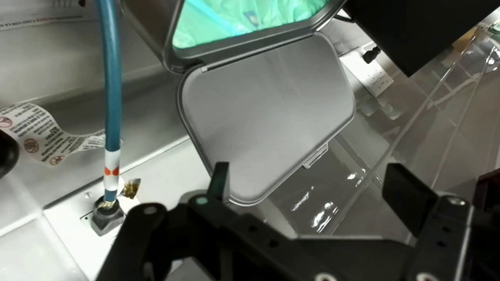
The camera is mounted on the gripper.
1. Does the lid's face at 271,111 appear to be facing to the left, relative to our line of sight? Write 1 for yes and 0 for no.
0
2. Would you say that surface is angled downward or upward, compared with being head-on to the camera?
Up
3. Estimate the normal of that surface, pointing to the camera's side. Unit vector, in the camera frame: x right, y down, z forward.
[0.63, -0.21, -0.75]
